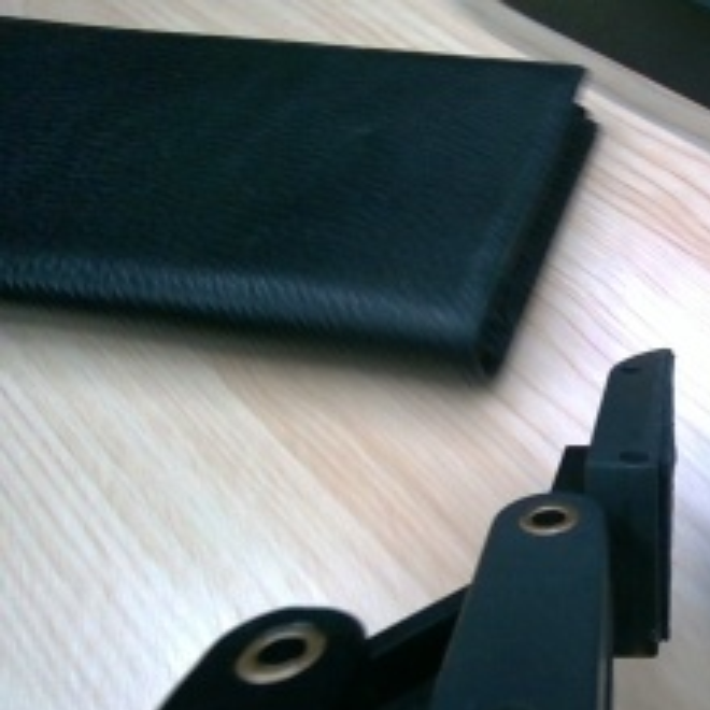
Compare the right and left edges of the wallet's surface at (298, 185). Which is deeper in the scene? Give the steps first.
Normal (right, down, forward): [-0.37, -0.59, -0.72]
Result: The left edge

